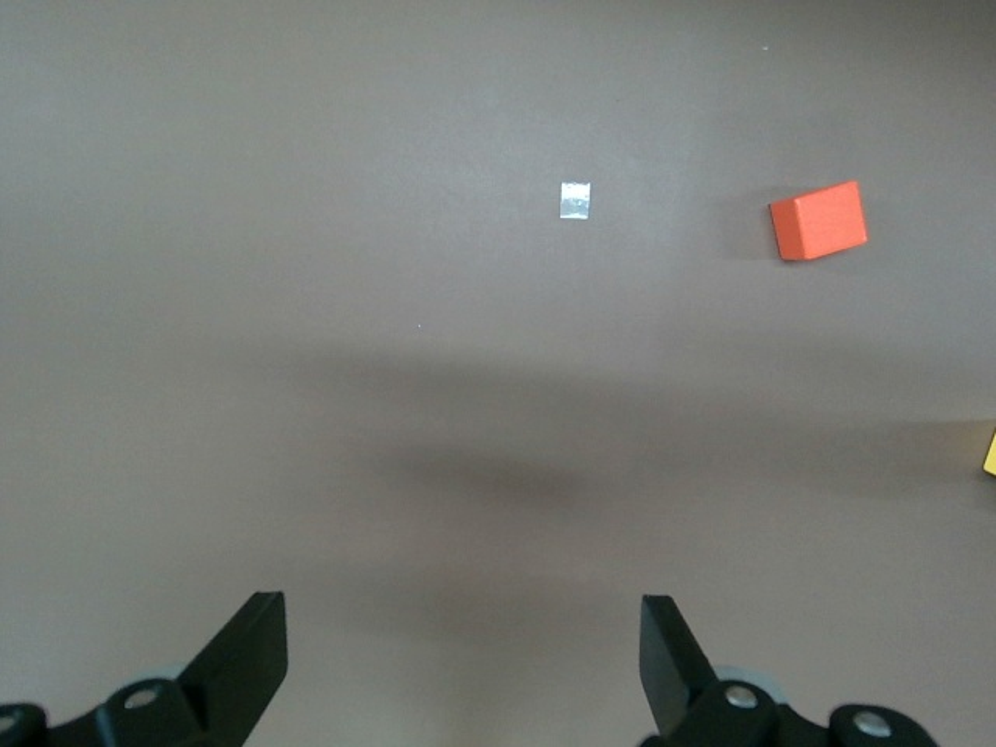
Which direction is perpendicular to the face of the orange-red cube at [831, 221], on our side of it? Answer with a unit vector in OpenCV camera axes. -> x=-0.04, y=0.18, z=-0.98
